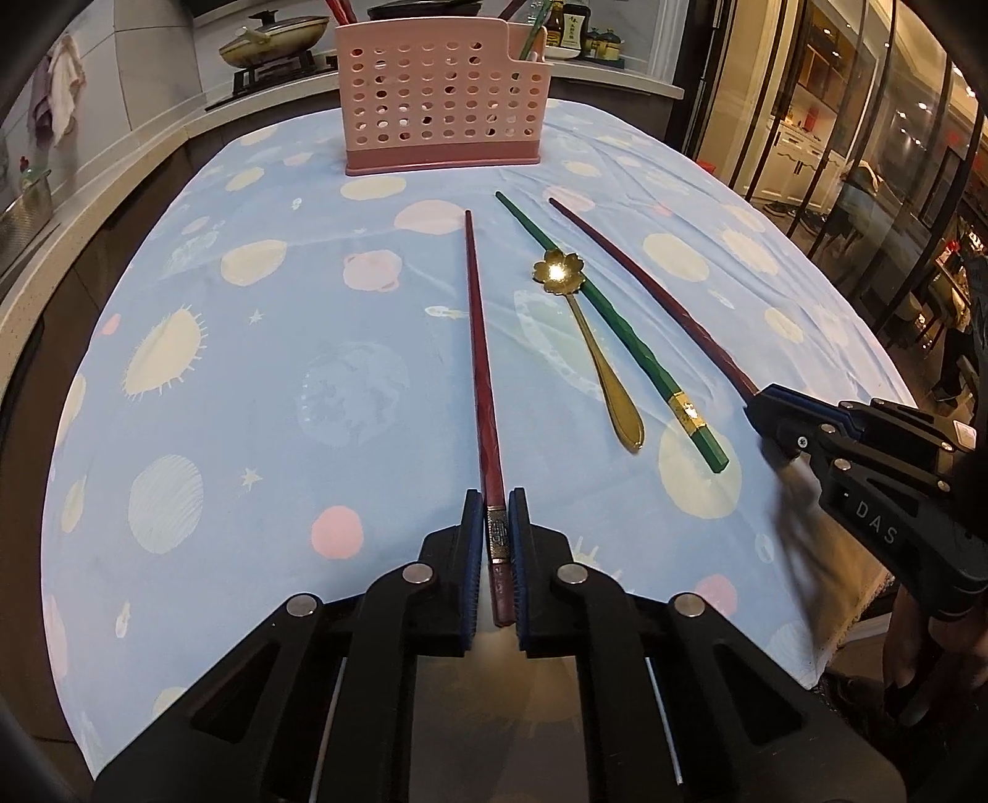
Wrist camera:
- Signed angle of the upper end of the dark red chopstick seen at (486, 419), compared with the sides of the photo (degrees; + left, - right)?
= 5
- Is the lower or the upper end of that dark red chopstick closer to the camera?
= The lower end
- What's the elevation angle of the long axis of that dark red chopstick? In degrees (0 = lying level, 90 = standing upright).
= 1 degree
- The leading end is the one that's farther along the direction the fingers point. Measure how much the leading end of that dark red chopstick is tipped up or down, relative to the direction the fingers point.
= 40 degrees up
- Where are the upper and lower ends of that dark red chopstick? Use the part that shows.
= (467, 210) and (507, 626)
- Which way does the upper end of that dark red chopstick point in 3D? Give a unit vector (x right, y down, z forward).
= (-0.09, -0.82, 0.56)
